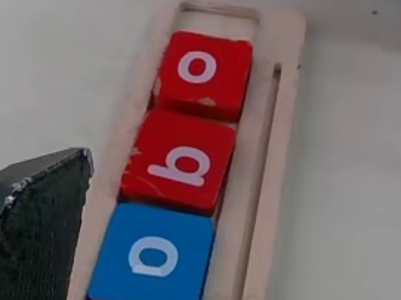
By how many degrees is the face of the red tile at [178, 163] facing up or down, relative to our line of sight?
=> Up by 29°
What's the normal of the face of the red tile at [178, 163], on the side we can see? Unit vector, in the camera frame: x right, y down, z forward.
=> [0.01, -0.51, -0.86]
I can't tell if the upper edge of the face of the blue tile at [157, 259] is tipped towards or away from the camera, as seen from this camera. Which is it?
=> Away
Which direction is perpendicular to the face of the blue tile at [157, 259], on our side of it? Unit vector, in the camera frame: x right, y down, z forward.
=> [-0.01, -0.55, -0.84]
